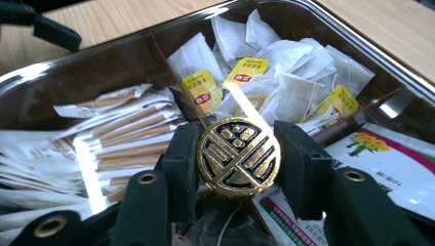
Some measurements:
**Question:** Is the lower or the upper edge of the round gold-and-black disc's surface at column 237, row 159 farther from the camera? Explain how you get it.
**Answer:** Normal (right, down, forward): (-0.06, -0.52, -0.85)
Result: Upper

